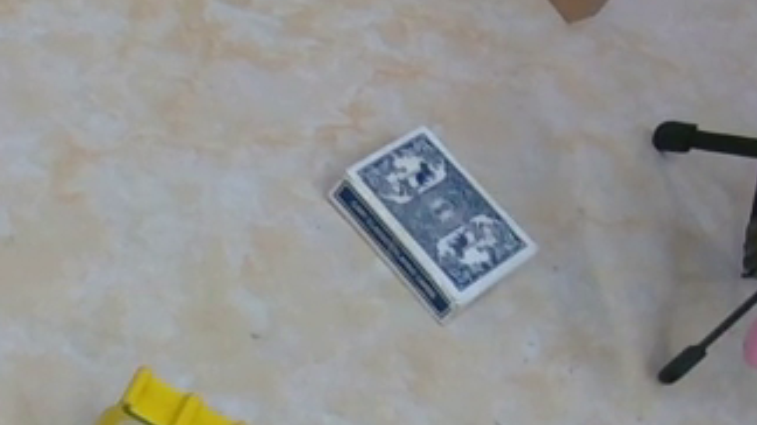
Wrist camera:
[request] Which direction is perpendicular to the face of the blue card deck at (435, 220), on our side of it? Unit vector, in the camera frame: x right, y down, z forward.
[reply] x=0.45, y=-0.57, z=-0.69
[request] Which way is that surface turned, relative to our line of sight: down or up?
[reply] up
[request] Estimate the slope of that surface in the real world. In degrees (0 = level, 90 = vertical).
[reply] 1°
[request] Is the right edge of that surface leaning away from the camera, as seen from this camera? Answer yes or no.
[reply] yes
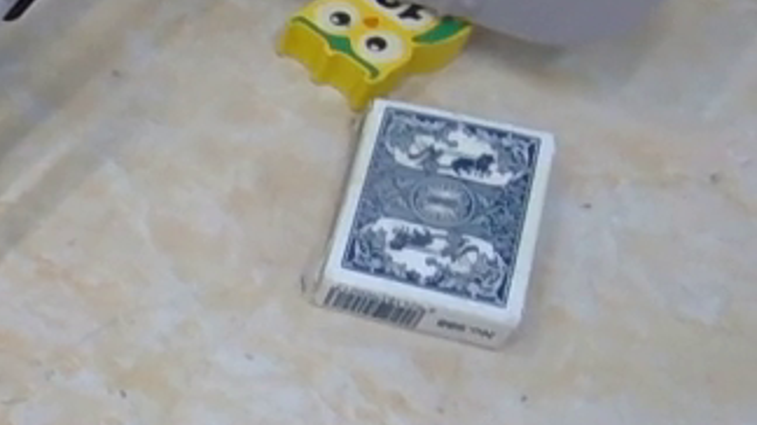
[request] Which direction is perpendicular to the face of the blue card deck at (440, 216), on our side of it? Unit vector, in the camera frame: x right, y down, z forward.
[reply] x=0.27, y=-0.57, z=-0.77
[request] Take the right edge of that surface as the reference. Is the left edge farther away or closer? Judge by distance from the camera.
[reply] closer
